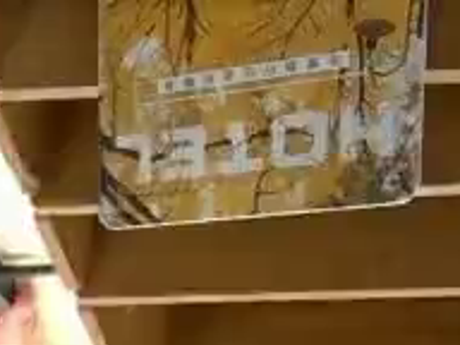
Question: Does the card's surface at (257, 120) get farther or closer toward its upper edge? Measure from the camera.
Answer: farther

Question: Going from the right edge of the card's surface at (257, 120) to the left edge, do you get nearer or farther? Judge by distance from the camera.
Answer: farther

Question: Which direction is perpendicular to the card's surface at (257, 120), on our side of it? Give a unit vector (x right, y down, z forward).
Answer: x=-0.28, y=-0.21, z=-0.94

